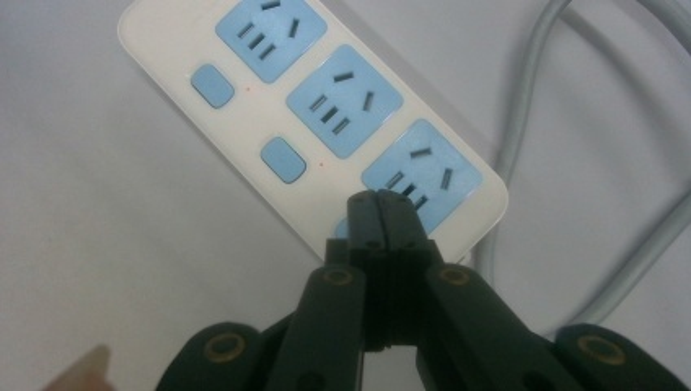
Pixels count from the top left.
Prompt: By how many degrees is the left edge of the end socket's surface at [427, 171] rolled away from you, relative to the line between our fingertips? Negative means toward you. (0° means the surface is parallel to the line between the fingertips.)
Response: 3

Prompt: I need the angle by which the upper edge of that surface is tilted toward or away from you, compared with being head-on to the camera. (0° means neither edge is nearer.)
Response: away from me by 7 degrees

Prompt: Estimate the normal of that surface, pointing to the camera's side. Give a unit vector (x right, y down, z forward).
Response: [-0.05, -0.05, -1.00]

